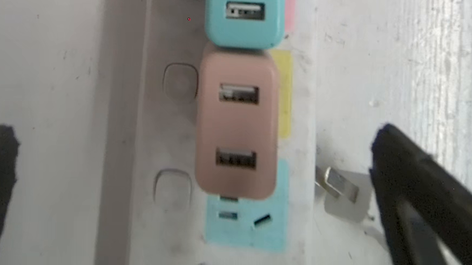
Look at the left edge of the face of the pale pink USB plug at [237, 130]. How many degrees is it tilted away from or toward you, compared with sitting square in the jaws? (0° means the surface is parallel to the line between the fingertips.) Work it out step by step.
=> Normal (right, down, forward): (0.03, 0.32, -0.95)
Line between the fingertips: (0.99, -0.03, 0.11)
Result: away from me by 5 deg
